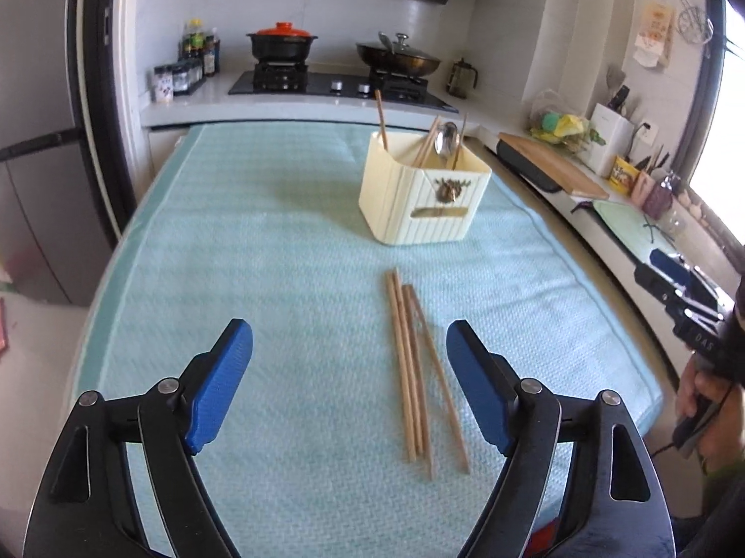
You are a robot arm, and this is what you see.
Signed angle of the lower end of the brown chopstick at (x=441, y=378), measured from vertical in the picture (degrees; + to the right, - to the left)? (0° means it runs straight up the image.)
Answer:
17
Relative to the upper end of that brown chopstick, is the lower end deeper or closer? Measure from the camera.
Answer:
Closer
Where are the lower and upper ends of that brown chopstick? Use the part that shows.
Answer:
(x=469, y=473) and (x=409, y=283)
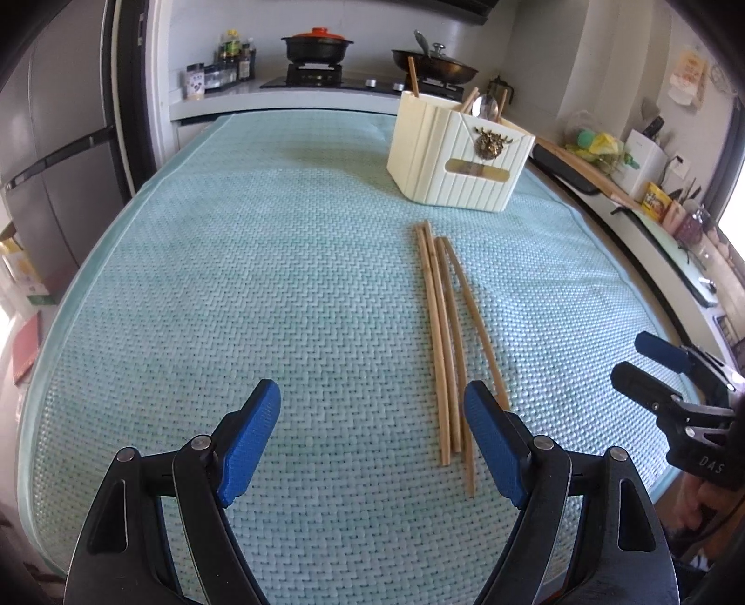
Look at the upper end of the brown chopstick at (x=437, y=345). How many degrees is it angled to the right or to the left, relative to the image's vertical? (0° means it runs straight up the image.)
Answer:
6° left
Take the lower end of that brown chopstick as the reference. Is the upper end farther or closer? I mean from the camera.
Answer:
Farther
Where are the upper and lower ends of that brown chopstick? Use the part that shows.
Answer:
(x=420, y=225) and (x=446, y=465)
